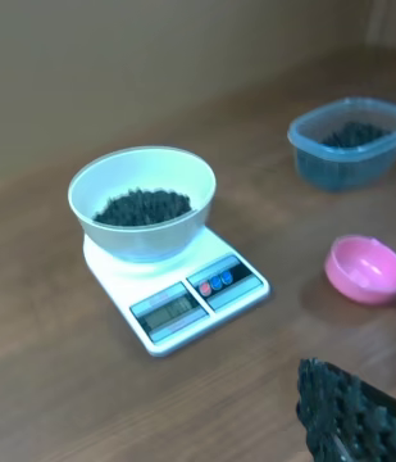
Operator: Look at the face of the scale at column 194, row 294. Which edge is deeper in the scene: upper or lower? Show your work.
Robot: Normal (right, down, forward): [0.04, -0.70, -0.71]
Result: upper
